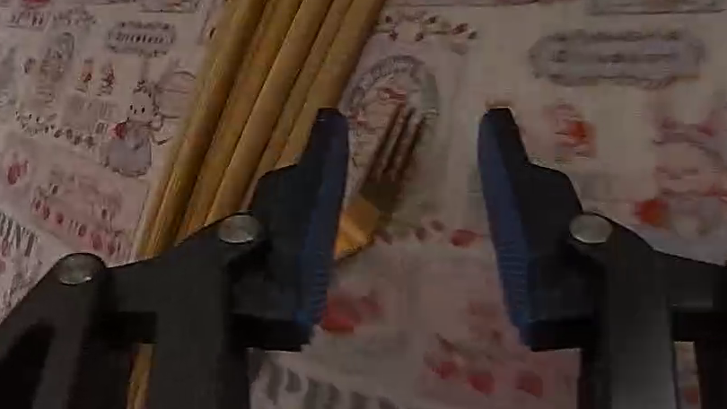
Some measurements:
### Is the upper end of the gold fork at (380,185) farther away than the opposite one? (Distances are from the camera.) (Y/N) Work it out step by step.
Ends: upper (416,108); lower (344,262)
Axis, lower to upper (right, down, forward): (0.42, -0.90, 0.10)
Result: Y

